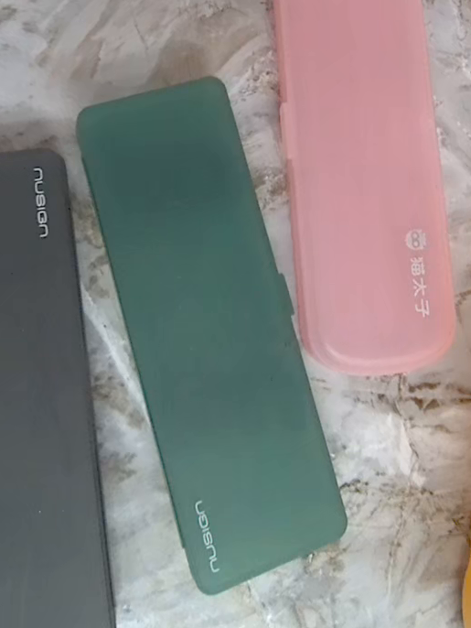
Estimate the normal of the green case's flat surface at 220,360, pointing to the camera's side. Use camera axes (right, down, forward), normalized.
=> [0.19, 0.03, -0.98]
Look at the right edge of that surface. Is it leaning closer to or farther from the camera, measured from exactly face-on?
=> farther
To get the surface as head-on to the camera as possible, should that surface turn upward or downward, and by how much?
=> turn it up by 6 degrees
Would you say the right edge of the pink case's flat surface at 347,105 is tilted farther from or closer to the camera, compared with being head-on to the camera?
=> farther
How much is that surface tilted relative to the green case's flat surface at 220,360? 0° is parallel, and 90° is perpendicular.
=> 6 degrees
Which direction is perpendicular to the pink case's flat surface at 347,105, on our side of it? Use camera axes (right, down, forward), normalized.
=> [0.11, 0.09, -0.99]
